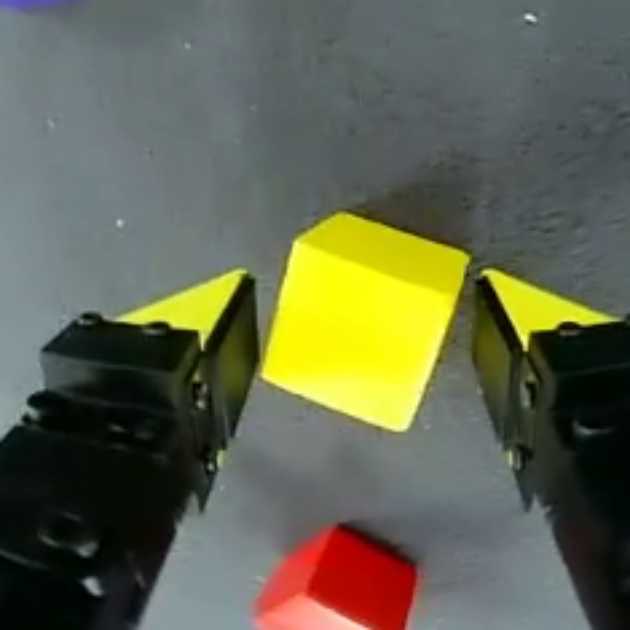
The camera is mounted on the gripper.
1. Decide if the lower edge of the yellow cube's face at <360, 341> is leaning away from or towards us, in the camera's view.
away from us
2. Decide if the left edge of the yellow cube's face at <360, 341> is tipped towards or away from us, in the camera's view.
away from us
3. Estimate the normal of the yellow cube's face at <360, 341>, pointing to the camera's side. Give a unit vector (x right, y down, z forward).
x=-0.33, y=0.36, z=-0.87
